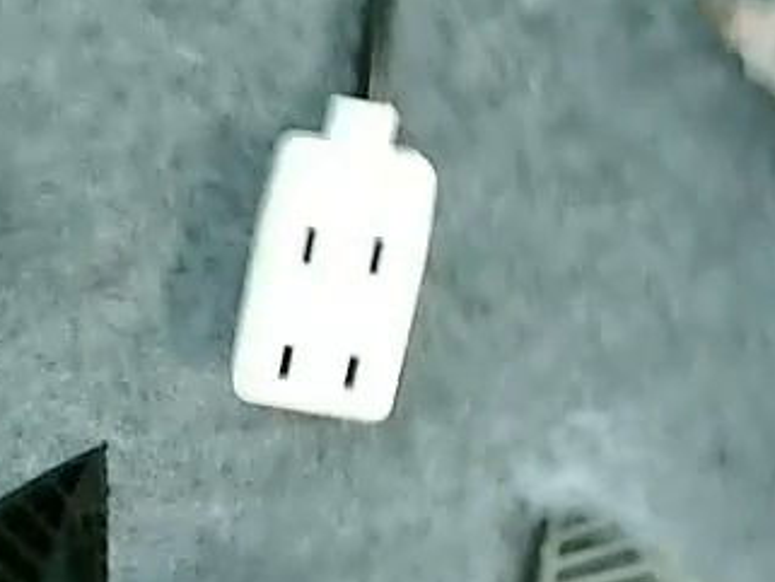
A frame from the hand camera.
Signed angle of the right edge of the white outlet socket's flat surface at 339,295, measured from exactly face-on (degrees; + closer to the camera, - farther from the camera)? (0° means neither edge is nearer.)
-2
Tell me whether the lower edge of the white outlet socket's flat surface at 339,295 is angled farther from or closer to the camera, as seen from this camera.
Farther from the camera.
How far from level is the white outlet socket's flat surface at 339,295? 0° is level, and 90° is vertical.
4°.
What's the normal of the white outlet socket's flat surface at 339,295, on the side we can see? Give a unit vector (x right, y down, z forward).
[0.08, 0.19, -0.98]
